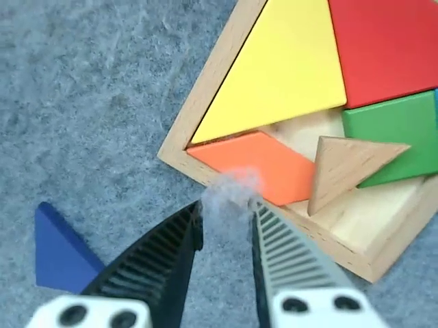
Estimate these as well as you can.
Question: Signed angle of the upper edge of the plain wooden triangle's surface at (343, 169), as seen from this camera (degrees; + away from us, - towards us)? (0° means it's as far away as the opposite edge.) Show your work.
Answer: Normal (right, down, forward): [-0.10, 0.27, -0.96]
Result: -17

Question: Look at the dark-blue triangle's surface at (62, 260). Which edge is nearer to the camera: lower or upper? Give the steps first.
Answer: Normal (right, down, forward): [-0.06, 0.21, -0.98]
Result: The upper edge

